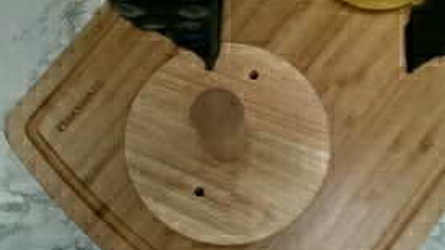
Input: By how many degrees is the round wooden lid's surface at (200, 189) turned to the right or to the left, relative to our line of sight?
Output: Left by 7°
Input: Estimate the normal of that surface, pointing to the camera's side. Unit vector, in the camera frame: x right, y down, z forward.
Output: [-0.07, -0.25, -0.96]
